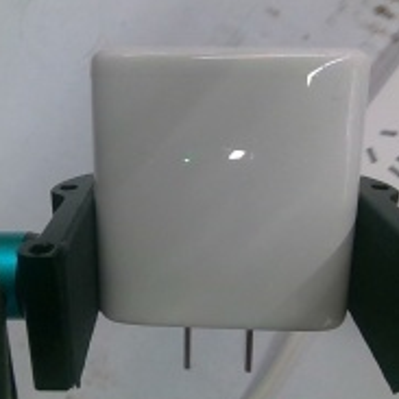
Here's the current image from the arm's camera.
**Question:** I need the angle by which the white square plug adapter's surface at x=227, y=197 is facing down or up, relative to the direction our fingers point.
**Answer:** Up by 3°

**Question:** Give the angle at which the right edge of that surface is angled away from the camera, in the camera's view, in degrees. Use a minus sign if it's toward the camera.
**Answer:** 3

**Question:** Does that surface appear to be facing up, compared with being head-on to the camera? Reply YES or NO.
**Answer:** NO

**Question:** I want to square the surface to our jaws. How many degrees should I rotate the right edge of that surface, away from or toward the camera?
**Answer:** Turn it away from the camera by 3°

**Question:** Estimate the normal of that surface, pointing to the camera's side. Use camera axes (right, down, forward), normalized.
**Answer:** [0.00, 0.24, -0.97]

